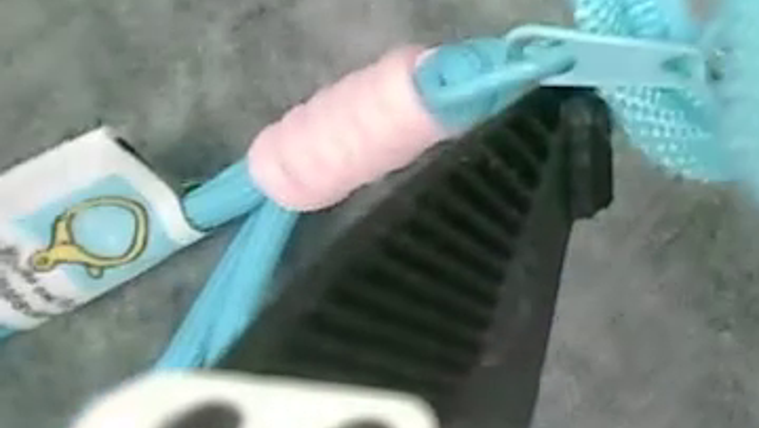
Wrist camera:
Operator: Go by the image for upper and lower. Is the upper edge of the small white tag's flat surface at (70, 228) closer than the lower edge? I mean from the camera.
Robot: Yes.
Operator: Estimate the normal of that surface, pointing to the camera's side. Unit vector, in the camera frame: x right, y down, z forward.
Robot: x=0.01, y=0.38, z=-0.93
